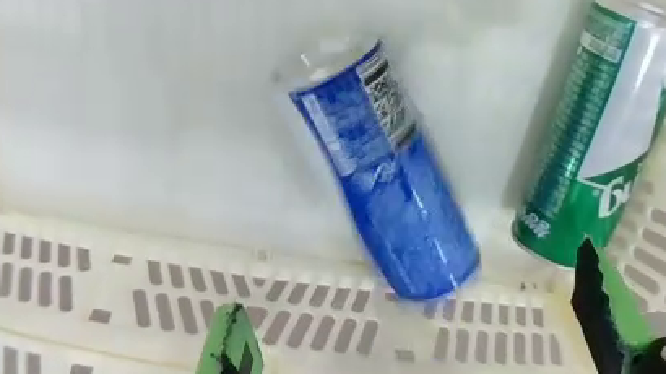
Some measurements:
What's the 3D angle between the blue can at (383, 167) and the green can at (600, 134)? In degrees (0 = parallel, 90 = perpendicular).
37 degrees
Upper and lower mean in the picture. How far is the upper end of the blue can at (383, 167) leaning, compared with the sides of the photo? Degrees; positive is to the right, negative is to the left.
-26
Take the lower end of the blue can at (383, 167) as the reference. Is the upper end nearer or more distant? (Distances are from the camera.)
nearer
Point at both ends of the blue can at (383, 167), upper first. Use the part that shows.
(320, 38) and (446, 296)
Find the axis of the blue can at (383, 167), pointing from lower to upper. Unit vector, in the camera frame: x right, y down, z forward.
[-0.43, -0.80, -0.41]
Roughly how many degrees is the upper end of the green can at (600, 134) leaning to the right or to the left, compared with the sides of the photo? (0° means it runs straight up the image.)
to the right by 22 degrees
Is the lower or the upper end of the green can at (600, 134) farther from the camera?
the lower end
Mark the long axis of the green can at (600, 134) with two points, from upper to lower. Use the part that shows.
(647, 5) and (546, 260)
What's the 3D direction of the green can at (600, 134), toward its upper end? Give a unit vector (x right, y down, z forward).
[0.19, -0.85, -0.50]
